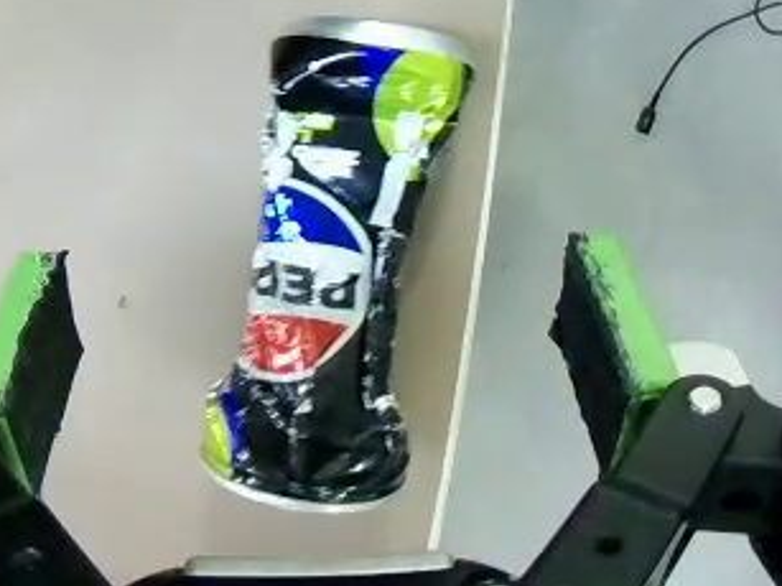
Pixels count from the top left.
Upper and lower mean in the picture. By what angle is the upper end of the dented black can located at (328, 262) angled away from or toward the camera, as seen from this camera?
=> Toward by 8°
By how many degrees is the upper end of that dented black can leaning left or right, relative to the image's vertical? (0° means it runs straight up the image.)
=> Right by 8°
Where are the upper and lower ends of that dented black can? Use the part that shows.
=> (363, 19) and (290, 505)
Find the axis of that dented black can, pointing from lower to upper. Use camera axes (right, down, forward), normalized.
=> [0.14, -0.98, -0.15]
